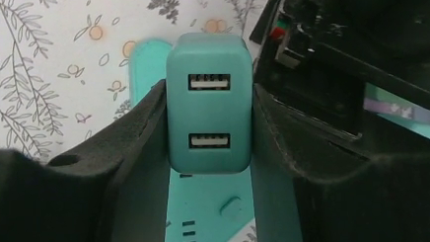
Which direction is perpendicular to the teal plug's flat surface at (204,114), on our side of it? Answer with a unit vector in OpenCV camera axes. [-0.01, 0.28, -0.96]
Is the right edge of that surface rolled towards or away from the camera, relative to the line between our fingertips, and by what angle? 0°
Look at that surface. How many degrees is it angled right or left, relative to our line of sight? 2° left
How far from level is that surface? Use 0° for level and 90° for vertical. 25°
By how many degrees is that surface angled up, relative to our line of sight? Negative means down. -16
